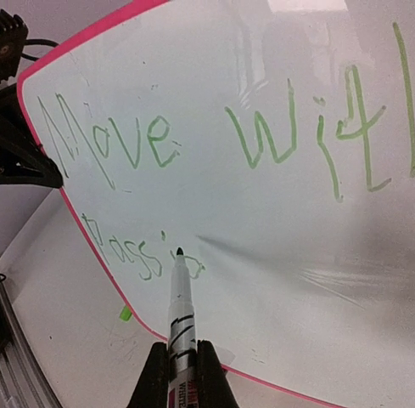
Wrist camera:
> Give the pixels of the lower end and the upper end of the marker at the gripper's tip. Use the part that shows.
(183, 407) and (181, 247)
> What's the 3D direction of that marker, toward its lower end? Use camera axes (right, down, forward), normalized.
x=0.09, y=0.48, z=-0.87
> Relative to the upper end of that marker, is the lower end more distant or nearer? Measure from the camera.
nearer
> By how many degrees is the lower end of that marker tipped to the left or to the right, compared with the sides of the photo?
right by 1°
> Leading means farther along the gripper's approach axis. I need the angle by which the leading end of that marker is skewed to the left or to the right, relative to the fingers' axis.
left by 1°
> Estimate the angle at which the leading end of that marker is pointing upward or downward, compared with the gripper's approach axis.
up by 2°
